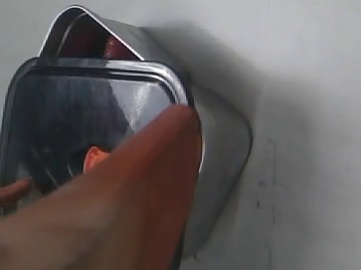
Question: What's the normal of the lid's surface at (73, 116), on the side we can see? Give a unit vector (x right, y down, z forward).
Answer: [-0.70, 0.15, -0.70]

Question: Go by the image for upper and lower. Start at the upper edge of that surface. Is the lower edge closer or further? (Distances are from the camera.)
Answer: Further.

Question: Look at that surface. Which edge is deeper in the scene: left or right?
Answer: Left.

